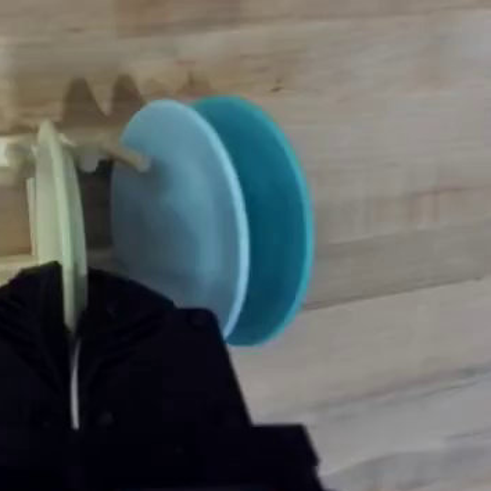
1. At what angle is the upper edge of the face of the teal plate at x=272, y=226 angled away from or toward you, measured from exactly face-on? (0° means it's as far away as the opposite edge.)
Toward by 10 deg
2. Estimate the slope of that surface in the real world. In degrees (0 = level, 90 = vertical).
73 deg
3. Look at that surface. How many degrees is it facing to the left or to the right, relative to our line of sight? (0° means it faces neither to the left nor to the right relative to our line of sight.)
Left by 41 deg
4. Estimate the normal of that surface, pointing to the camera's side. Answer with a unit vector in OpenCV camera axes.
x=-0.68, y=0.16, z=-0.71
